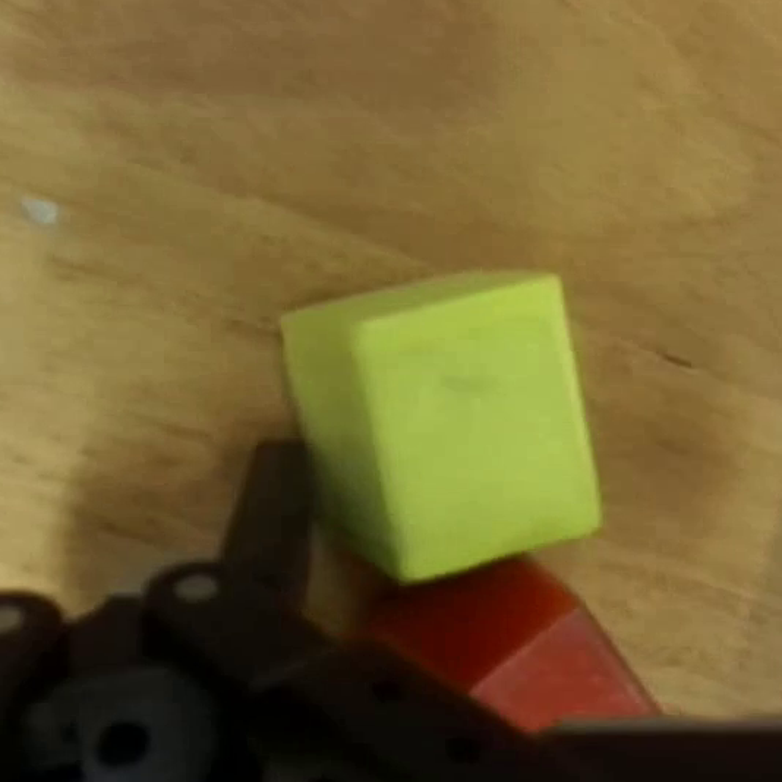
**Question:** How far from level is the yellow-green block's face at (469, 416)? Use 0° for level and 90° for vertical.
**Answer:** 0 degrees

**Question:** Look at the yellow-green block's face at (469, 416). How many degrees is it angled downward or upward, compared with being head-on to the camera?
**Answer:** Down by 10 degrees

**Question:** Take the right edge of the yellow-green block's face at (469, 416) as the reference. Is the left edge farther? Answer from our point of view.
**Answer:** No

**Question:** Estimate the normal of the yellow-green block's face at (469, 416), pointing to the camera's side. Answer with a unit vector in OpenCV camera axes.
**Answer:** x=0.21, y=0.15, z=-0.97

